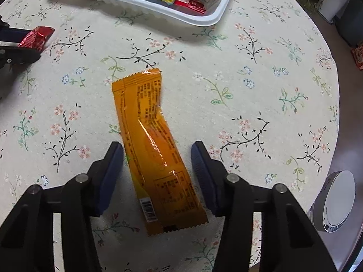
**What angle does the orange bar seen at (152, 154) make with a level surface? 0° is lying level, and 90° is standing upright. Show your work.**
Ends: upper (130, 74); lower (178, 233)
Axis, lower to upper (right, down, forward): (-0.32, -0.94, 0.11)
Up: (0.14, -0.17, -0.98)
Result: 0 deg

